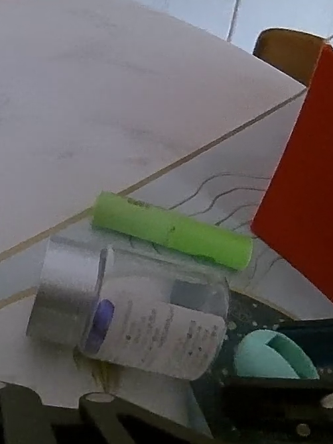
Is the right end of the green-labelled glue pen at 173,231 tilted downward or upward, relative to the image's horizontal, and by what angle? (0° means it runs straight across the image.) Down by 18°.
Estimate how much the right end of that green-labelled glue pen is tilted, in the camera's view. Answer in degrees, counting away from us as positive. 12
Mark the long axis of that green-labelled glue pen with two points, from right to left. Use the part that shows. 251,257 and 94,206
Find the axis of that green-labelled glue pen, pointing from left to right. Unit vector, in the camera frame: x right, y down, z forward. [0.94, 0.28, 0.19]
